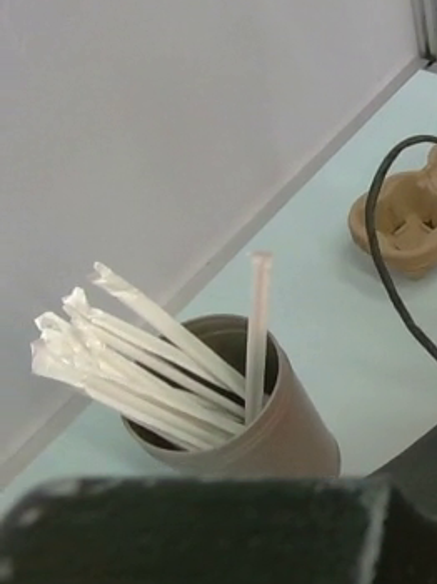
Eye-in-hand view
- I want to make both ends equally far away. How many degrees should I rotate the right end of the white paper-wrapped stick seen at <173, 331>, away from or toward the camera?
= turn it 18 degrees toward the camera
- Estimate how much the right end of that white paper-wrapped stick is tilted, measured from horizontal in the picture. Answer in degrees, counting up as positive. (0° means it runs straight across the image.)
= -39
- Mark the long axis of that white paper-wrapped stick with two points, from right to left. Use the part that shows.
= <247, 391> and <93, 266>
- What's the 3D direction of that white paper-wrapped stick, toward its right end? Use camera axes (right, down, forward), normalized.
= x=0.68, y=0.67, z=0.30
